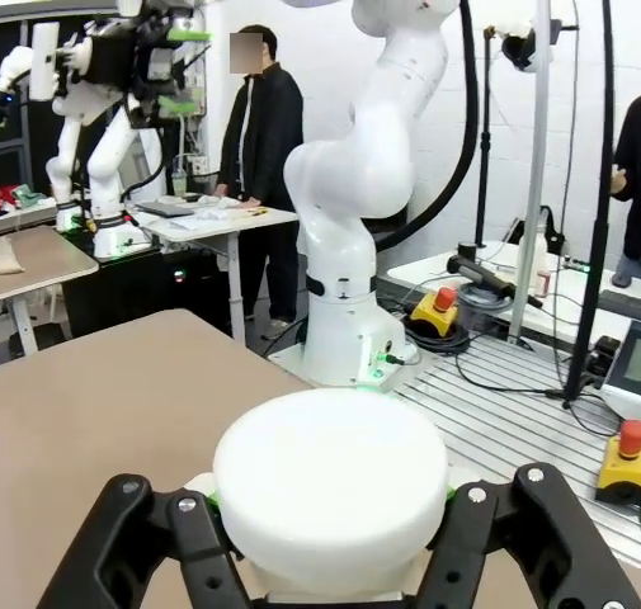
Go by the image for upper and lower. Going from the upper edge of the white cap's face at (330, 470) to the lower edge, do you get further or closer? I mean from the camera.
Closer

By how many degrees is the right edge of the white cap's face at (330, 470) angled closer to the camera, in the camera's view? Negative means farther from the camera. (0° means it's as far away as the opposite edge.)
8

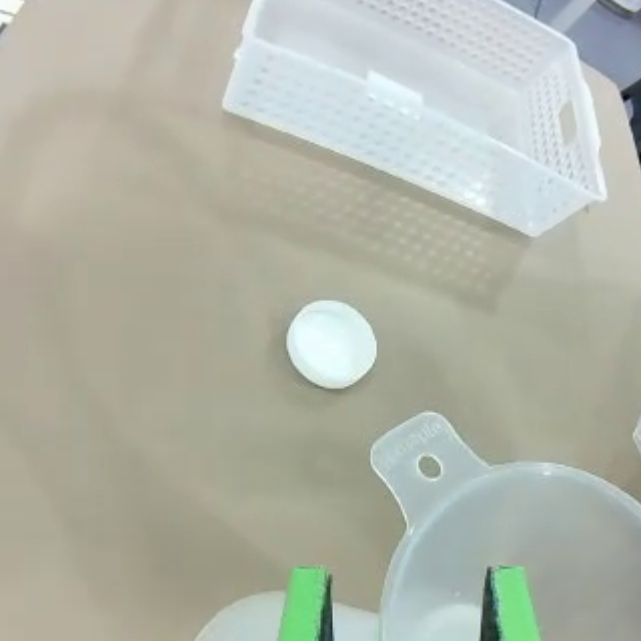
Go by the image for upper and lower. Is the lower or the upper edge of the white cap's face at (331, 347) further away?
Upper

